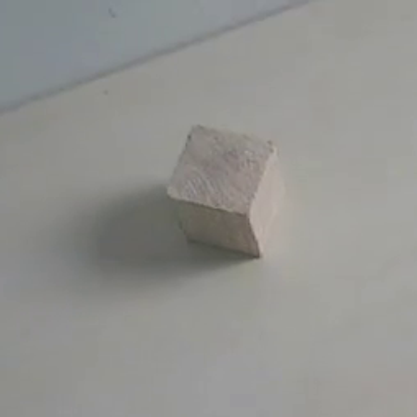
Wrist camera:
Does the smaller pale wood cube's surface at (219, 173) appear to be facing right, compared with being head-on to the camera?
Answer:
No.
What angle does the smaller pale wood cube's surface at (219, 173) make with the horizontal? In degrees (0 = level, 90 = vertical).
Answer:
0 degrees.
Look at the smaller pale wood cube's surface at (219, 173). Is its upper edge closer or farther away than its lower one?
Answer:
Farther away.
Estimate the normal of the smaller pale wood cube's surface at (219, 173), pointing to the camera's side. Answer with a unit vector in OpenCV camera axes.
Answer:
x=-0.21, y=-0.51, z=-0.83
